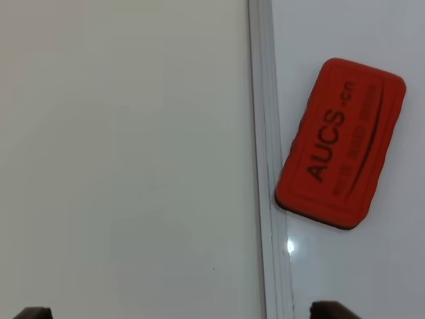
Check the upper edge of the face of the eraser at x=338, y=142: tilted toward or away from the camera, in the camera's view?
Away
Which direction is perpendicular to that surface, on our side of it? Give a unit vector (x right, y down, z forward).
(-0.02, -0.34, -0.94)
